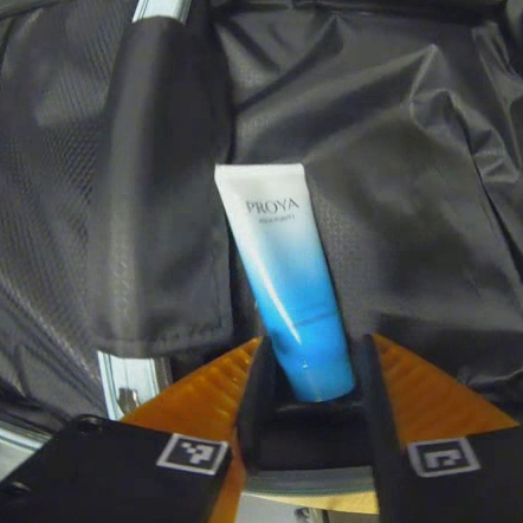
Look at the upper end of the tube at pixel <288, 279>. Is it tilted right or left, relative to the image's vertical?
left

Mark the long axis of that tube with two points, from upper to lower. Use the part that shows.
<255, 157> and <326, 399>

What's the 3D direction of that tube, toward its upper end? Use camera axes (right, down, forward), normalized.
x=-0.23, y=-0.97, z=-0.01

